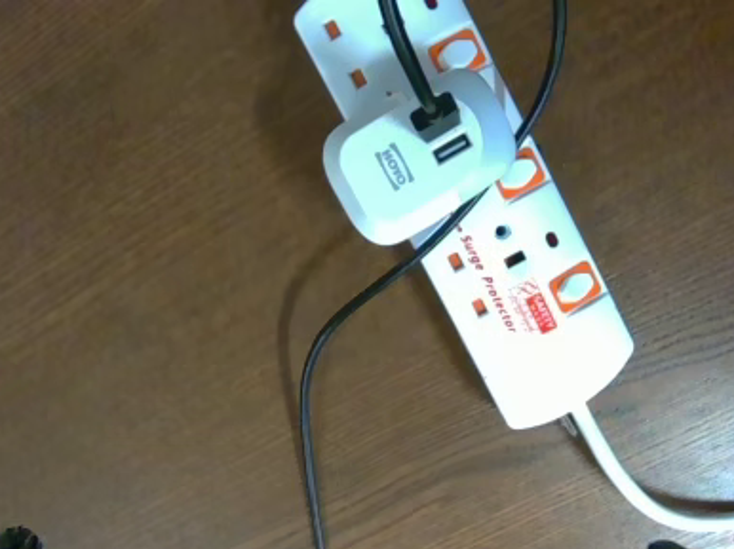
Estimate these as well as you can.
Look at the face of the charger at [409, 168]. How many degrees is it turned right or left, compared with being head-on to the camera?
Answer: 2 deg left
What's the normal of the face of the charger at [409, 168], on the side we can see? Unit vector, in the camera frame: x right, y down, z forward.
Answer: x=-0.11, y=0.11, z=-0.99
